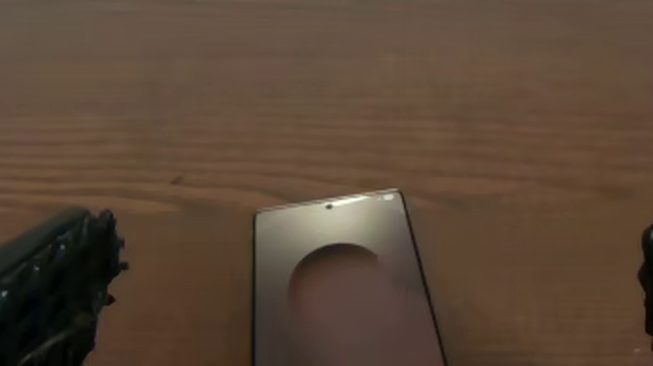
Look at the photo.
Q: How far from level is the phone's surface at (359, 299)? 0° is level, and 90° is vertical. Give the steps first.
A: Normal (right, down, forward): (-0.07, -0.65, -0.76)
Up: (-0.06, -0.70, -0.71)
Result: 4°
